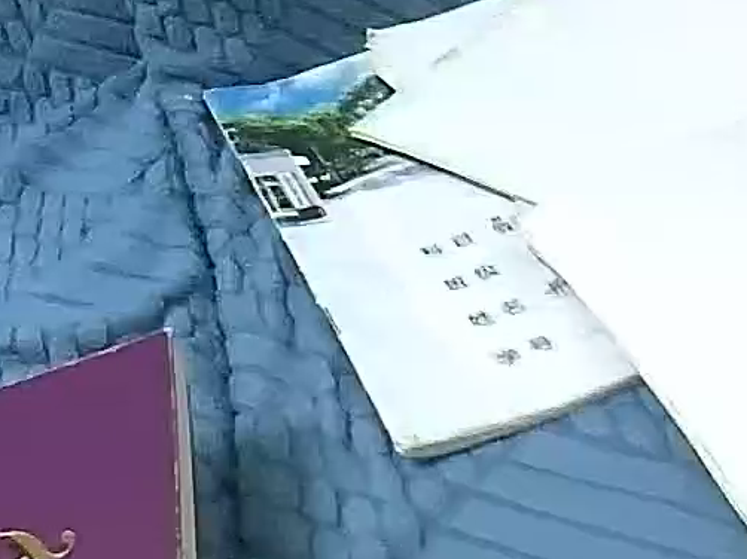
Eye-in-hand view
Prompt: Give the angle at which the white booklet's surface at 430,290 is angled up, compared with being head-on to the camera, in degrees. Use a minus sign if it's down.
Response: 51

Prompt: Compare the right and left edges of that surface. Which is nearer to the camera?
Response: Right

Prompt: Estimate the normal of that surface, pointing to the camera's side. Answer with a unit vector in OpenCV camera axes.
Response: x=-0.17, y=-0.78, z=-0.61

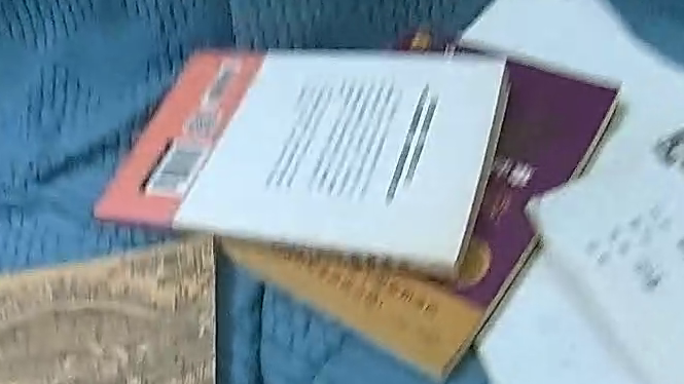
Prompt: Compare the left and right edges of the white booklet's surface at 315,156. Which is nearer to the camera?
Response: Right

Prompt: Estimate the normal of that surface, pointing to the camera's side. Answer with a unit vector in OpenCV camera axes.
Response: x=-0.22, y=-0.67, z=-0.71

